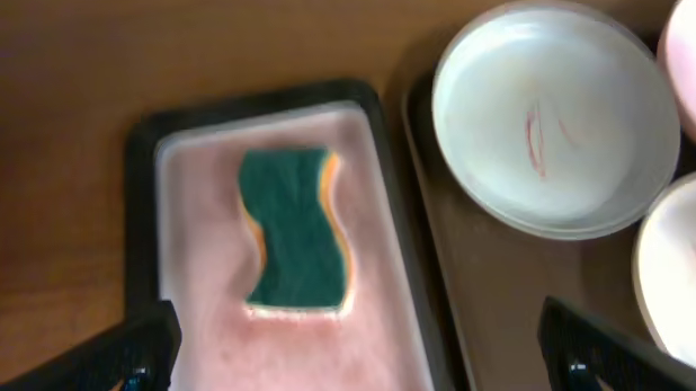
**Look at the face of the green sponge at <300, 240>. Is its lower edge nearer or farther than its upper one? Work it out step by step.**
Normal (right, down, forward): x=-0.01, y=-0.33, z=-0.94
Result: Nearer.

